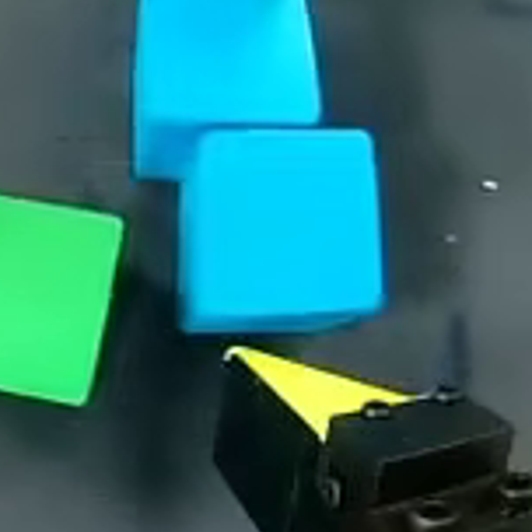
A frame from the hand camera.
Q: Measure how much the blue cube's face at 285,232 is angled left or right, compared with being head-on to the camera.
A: 15° right.
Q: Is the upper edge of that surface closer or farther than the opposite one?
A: Farther.
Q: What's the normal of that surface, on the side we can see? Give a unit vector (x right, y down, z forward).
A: (0.23, -0.19, -0.96)
